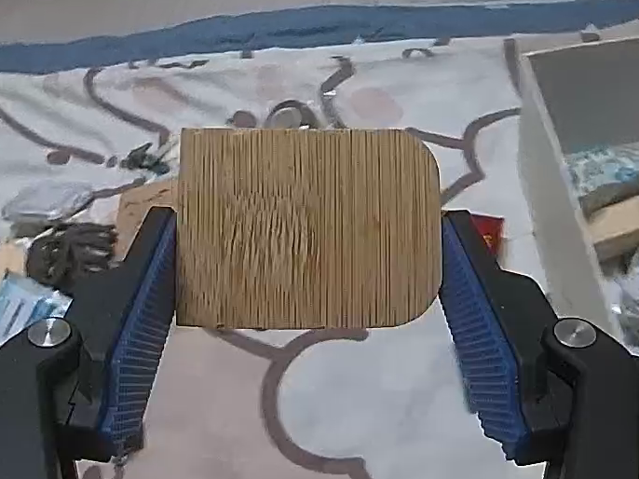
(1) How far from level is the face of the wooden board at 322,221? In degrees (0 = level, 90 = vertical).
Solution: 34°
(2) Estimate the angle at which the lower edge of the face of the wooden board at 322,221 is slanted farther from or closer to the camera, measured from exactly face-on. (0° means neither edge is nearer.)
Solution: 4° closer
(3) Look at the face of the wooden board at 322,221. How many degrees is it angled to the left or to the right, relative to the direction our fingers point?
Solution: 1° left
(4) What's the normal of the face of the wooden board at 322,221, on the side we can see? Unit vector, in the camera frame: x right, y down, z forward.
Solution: [0.01, -0.04, -1.00]
